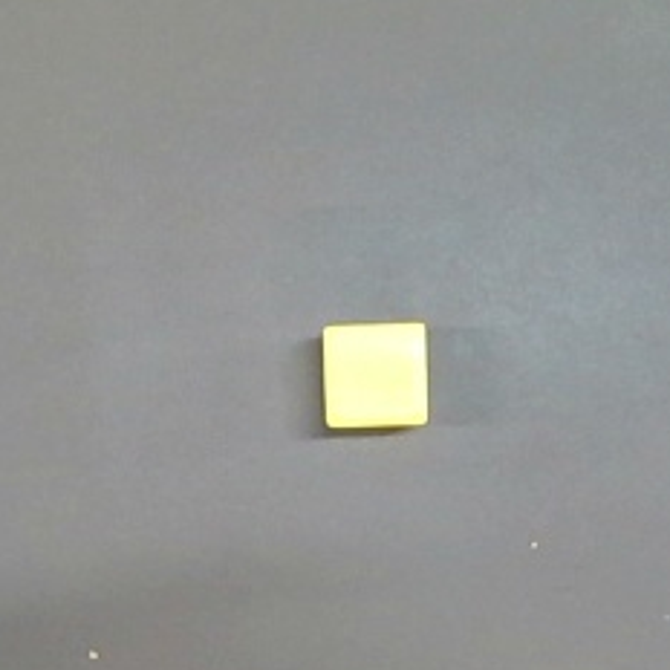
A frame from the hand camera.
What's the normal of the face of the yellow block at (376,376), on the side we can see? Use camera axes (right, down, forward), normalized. (-0.08, -0.03, -1.00)
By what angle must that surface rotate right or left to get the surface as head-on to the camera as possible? turn it right by 3°
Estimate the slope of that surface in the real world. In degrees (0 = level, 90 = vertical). 5°
